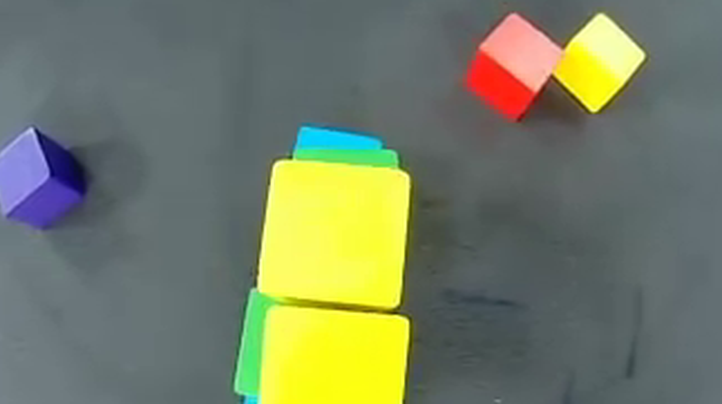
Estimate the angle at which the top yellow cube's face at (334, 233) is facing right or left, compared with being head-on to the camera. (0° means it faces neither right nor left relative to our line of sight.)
0 degrees

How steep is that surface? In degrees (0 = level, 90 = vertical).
3 degrees

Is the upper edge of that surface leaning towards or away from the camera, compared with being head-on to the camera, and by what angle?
10 degrees away

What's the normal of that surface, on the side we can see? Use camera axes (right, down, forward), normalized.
(0.06, -0.25, -0.97)

